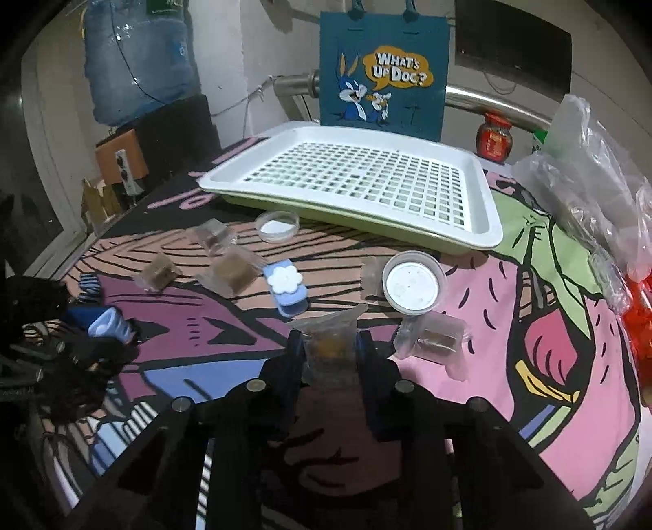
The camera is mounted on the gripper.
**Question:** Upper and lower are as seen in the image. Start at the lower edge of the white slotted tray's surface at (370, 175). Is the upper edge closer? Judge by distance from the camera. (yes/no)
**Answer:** no

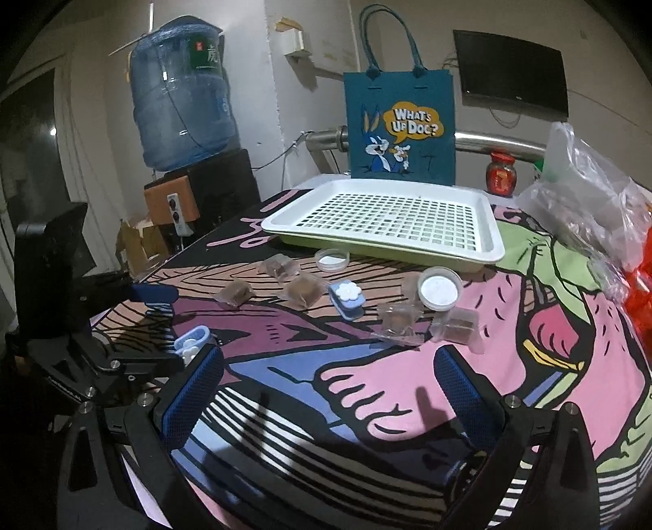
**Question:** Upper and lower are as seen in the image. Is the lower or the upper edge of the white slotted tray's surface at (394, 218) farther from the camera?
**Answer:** upper

